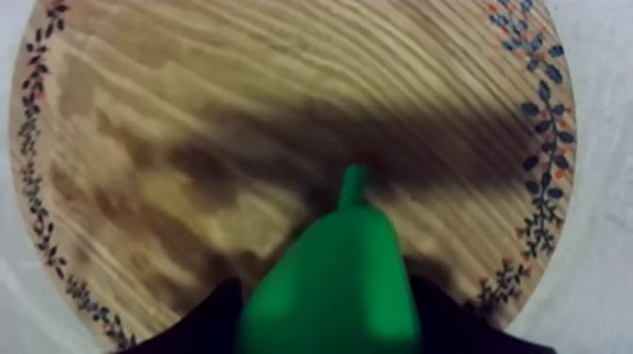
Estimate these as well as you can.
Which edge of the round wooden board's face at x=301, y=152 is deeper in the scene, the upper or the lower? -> the lower edge
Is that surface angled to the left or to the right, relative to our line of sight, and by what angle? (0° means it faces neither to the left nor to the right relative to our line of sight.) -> 12 deg to the left
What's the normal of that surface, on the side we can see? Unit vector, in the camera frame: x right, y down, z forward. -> (-0.17, 0.22, -0.96)
